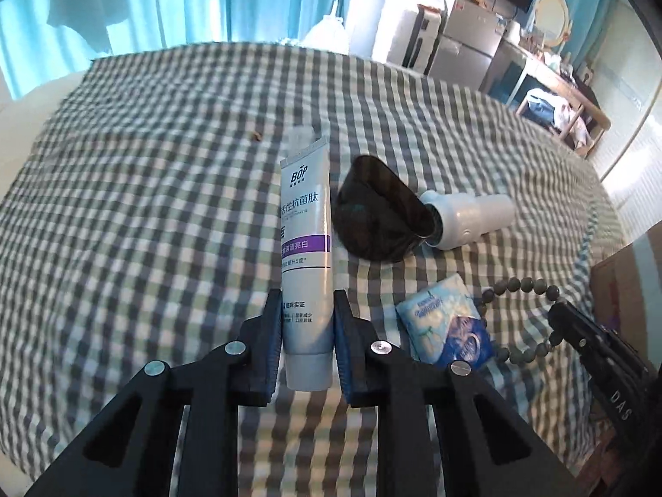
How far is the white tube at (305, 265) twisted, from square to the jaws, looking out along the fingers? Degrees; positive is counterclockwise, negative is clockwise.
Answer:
0
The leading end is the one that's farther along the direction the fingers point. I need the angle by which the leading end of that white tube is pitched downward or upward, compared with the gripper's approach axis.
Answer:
up by 57°
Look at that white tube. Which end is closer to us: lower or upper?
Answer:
lower
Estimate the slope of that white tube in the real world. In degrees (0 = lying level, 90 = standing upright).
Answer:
9°
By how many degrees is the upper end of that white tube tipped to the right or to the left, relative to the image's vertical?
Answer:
0°
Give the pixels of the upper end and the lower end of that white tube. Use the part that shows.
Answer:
(305, 138) and (306, 391)
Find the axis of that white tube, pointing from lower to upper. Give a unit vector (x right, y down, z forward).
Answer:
x=-0.03, y=-0.97, z=0.23
